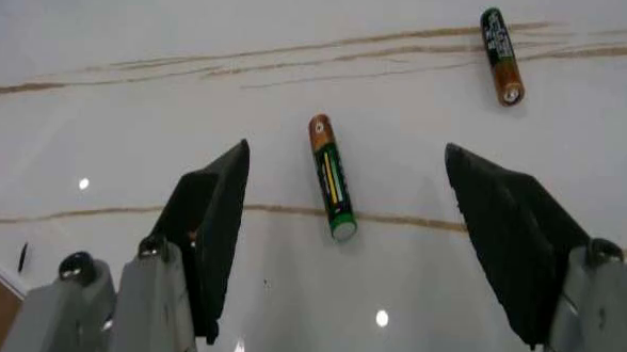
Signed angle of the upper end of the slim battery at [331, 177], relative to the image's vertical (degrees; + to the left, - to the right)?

14

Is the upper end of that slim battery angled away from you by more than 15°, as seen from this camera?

yes

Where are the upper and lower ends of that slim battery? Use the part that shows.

[316, 115] and [346, 239]

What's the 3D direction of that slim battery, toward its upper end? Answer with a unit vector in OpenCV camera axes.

x=-0.22, y=-0.77, z=0.60

